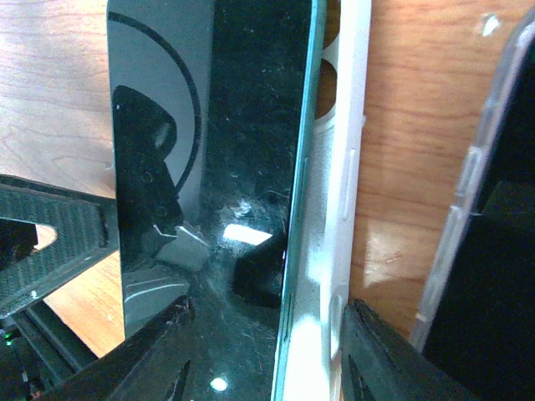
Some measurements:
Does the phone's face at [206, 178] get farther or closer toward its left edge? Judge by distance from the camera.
farther
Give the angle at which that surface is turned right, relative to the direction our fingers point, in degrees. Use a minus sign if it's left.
-29
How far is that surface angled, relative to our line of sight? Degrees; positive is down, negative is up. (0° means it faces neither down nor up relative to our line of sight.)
9
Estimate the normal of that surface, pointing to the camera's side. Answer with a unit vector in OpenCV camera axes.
x=-0.48, y=0.18, z=-0.86
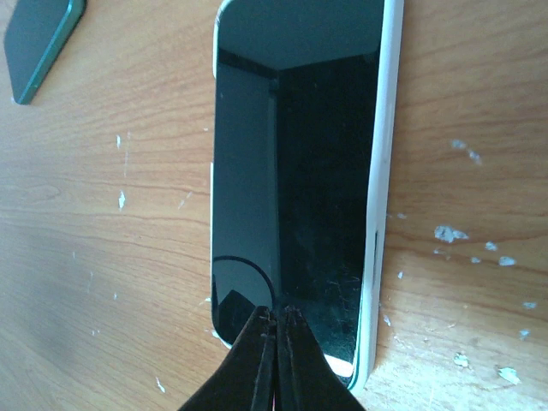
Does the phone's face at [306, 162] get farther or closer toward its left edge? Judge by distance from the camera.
farther
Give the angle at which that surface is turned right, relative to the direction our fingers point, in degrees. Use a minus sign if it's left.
-38
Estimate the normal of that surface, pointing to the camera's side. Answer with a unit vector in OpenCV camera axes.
x=-0.60, y=0.09, z=-0.79
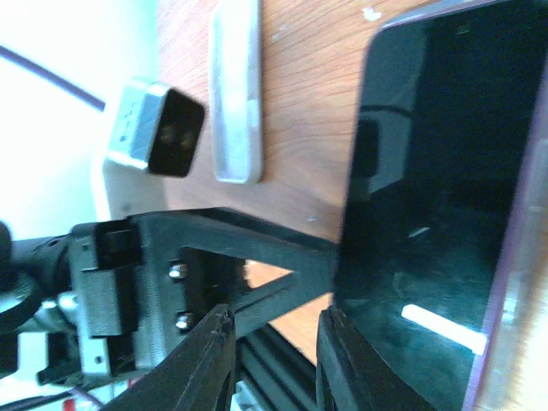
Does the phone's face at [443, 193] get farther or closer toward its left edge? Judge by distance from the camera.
farther
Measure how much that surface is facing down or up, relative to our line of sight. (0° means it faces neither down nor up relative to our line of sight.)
down by 2 degrees
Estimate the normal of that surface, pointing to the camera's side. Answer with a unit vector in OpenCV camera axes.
x=-0.82, y=0.05, z=-0.57
